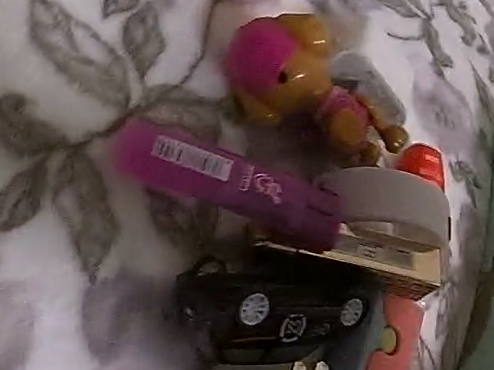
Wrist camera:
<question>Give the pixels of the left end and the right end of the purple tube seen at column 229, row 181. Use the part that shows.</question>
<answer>column 115, row 135 and column 339, row 232</answer>
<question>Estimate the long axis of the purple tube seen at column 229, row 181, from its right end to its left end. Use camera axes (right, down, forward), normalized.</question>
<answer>(-0.92, -0.38, -0.08)</answer>
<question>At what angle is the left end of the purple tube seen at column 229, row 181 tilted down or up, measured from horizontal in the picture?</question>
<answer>23° up.</answer>
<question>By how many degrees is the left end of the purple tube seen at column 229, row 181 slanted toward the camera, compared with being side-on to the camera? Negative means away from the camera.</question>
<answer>2</answer>
